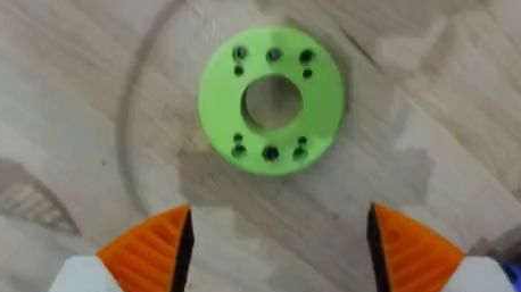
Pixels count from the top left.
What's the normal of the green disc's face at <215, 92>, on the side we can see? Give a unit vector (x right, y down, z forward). x=0.00, y=0.28, z=-0.96
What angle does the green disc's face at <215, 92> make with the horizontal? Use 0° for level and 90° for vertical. 1°
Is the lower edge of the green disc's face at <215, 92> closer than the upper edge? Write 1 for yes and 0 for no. 0
